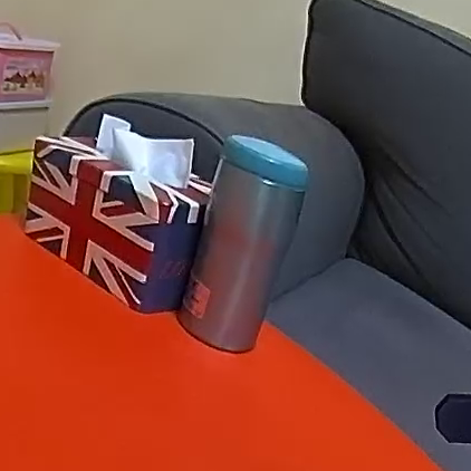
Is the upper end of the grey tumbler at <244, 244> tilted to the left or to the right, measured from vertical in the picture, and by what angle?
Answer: 15 degrees to the right
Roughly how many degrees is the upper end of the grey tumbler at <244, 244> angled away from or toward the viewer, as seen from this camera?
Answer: 17 degrees toward the viewer
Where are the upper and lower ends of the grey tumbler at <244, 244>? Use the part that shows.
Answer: <269, 141> and <213, 347>
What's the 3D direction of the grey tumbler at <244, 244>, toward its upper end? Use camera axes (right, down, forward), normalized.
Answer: [0.29, -0.92, -0.27]
